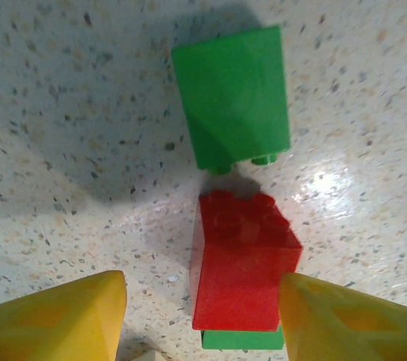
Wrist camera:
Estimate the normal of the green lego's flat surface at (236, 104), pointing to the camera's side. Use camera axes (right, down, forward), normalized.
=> [0.07, 0.40, -0.91]
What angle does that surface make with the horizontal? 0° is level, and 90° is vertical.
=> 0°.
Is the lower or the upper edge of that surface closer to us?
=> The upper edge.
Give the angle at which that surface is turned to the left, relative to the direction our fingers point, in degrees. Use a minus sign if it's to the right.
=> -4
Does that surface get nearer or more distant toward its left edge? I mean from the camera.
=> Nearer.
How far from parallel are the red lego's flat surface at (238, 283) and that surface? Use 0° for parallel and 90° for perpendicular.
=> 0°.
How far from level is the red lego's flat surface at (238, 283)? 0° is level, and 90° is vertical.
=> 0°.
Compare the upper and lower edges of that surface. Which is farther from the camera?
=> The lower edge.
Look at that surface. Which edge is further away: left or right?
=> The right edge.
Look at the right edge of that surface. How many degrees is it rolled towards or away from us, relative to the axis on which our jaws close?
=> 4° away from us.
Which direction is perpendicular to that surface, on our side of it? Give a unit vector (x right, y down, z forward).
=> [0.07, 0.40, -0.91]
